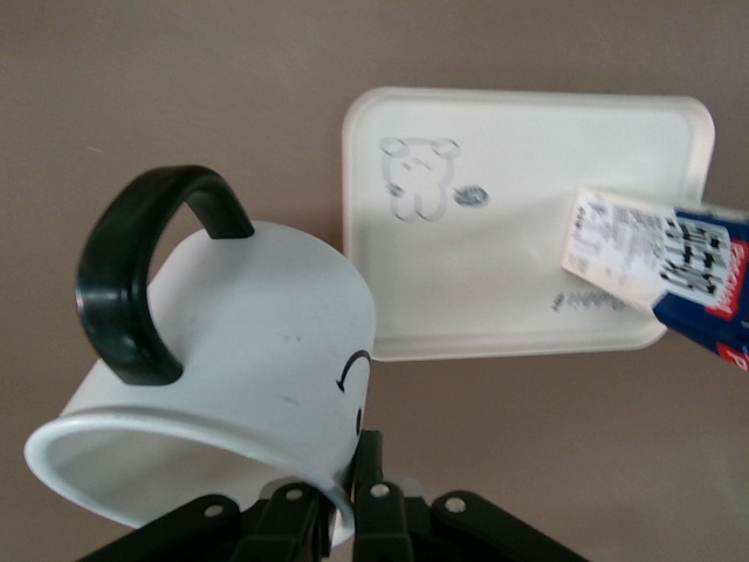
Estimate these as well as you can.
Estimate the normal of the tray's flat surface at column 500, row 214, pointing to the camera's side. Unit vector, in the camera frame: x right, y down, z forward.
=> (0.13, 0.31, -0.94)
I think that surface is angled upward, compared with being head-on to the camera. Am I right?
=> no
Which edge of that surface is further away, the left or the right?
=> right
